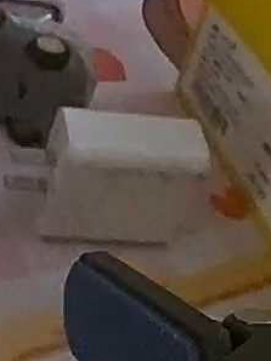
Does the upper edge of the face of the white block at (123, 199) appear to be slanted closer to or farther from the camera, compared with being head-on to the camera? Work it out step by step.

Normal (right, down, forward): (0.18, 0.68, -0.71)
Result: closer

